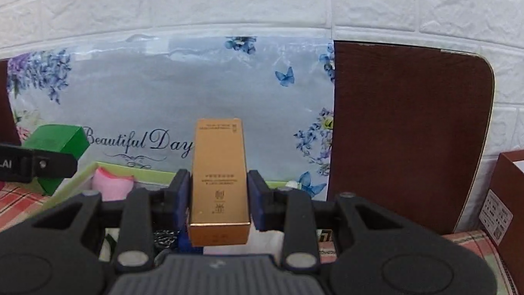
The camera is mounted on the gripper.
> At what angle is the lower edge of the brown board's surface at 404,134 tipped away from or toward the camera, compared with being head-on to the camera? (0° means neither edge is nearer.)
23° away
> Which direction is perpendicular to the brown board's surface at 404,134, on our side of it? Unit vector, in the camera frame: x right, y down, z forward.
(-0.11, 0.40, -0.91)
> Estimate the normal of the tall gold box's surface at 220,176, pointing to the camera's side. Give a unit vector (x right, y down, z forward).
(0.07, -0.69, -0.72)
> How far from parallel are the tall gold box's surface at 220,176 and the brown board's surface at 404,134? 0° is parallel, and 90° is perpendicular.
68°
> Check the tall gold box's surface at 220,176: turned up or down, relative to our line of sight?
up
